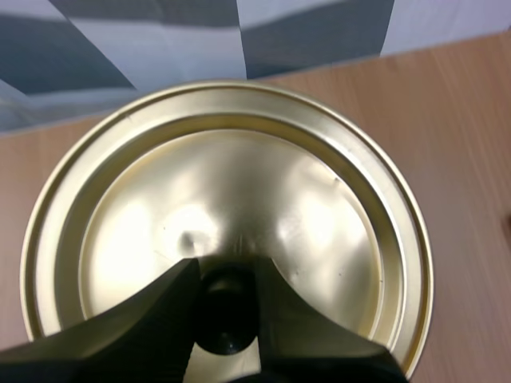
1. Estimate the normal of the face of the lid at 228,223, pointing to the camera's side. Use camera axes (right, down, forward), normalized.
[-0.03, -0.03, -1.00]
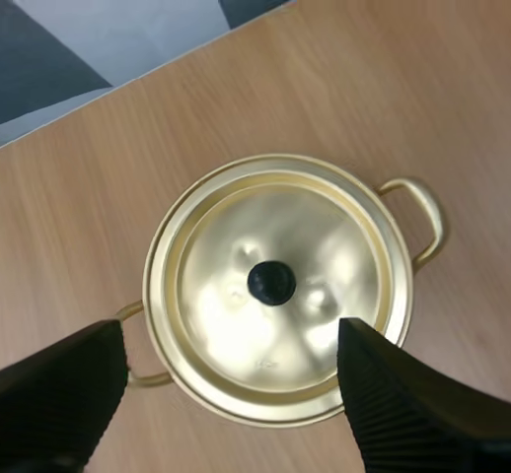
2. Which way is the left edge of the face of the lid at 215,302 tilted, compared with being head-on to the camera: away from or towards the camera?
Away from the camera
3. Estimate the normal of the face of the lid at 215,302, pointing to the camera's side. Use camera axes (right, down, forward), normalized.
[-0.28, -0.18, -0.94]
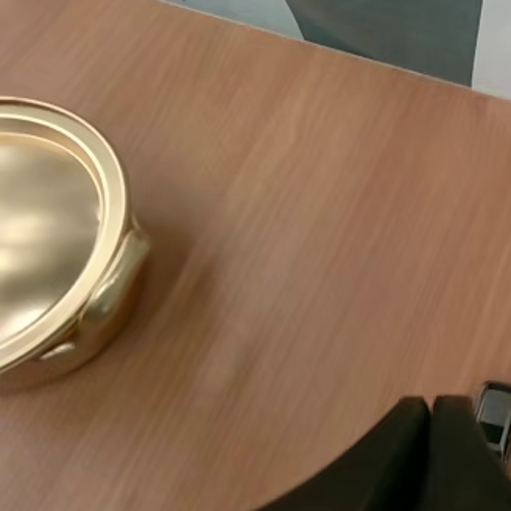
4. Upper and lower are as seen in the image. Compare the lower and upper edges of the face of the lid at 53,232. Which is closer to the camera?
The lower edge
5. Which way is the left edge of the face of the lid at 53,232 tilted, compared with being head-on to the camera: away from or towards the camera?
Away from the camera
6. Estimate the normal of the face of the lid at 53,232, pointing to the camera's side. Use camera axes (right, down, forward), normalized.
[-0.24, -0.48, -0.84]
